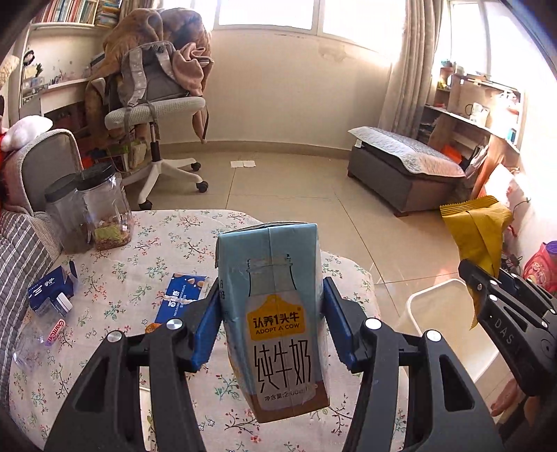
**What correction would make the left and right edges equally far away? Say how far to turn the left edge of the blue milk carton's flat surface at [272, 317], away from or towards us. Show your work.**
Normal (right, down, forward): x=0.15, y=-0.12, z=-0.98
Result: Turn it away from us by 7 degrees.

